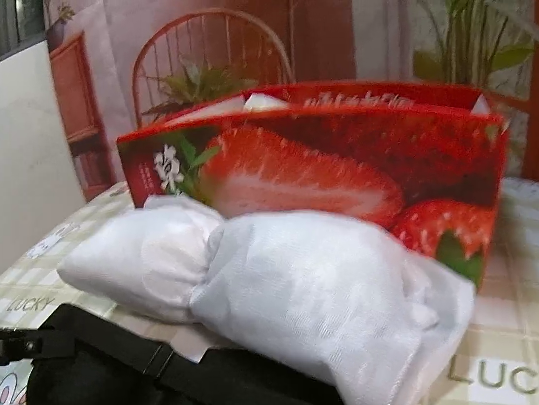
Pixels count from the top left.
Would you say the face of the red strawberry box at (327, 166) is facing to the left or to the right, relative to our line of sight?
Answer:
to the left
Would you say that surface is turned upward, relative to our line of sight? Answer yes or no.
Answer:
no
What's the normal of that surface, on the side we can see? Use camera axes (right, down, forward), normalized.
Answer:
[-0.44, 0.37, -0.82]
